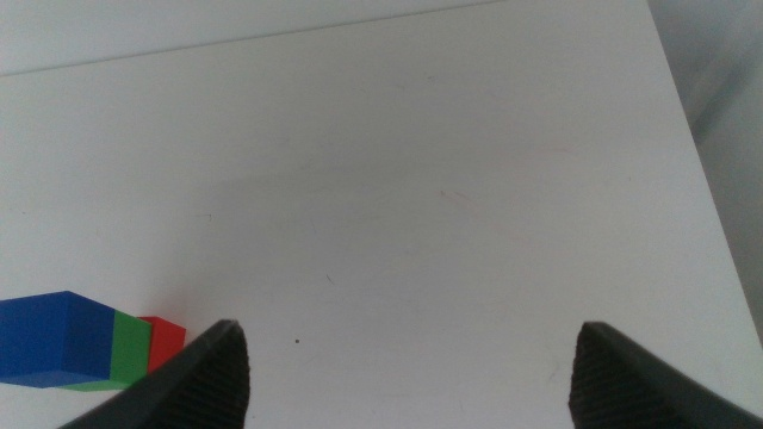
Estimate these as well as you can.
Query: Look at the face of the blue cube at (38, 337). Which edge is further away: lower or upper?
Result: upper
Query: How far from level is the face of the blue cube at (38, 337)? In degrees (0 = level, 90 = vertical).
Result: 4°
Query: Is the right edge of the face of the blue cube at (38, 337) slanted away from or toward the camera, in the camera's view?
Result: toward
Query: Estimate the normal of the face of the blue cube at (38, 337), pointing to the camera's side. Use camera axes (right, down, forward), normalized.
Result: x=-0.12, y=-0.35, z=-0.93
